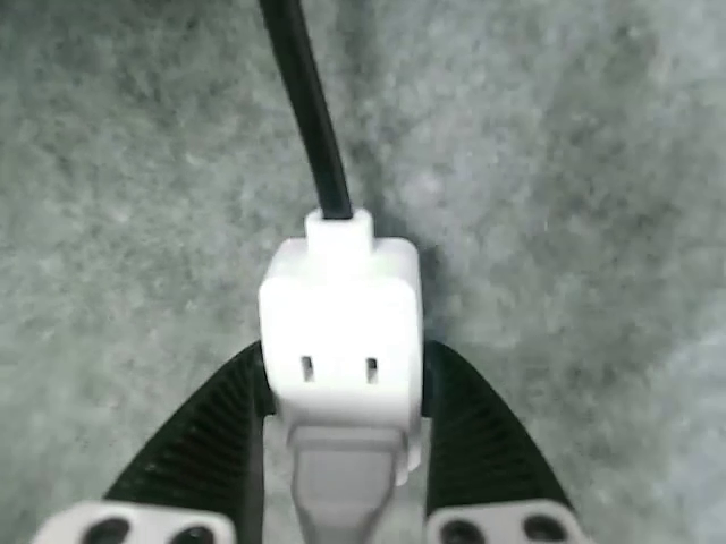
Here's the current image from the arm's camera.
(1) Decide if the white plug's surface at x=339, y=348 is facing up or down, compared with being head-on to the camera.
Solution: down
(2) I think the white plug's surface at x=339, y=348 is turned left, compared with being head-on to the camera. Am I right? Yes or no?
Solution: yes
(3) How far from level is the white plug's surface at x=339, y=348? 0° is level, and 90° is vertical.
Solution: 2°
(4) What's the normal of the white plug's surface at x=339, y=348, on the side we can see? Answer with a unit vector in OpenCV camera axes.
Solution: [-0.10, 0.49, -0.87]
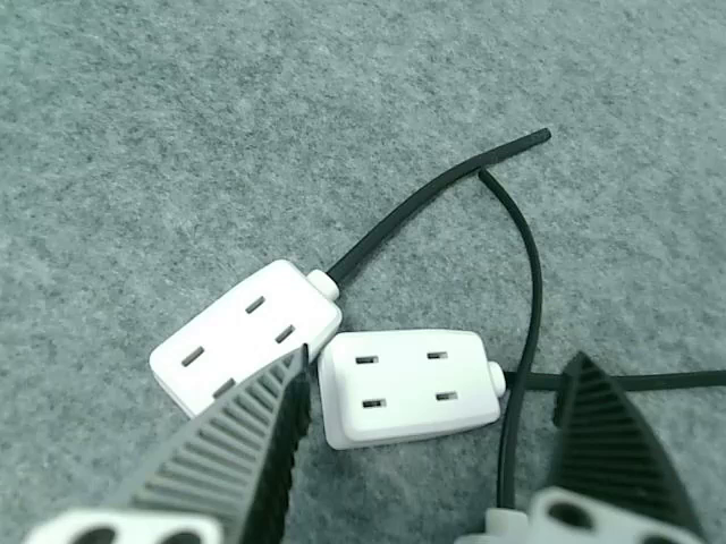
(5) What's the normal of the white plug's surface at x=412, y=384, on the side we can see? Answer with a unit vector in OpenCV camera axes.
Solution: [0.33, -0.39, -0.86]
